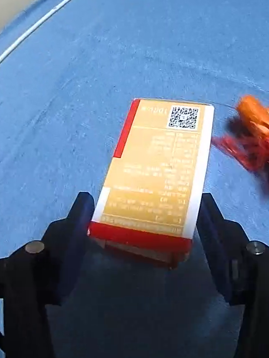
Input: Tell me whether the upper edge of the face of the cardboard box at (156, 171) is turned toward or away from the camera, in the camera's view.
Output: away
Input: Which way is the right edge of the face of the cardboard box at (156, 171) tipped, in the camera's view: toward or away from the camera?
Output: toward
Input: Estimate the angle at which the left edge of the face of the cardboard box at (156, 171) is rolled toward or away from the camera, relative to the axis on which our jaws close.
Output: away by 12 deg
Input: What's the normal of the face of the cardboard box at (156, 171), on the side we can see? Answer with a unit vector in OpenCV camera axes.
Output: [-0.22, -0.41, -0.89]
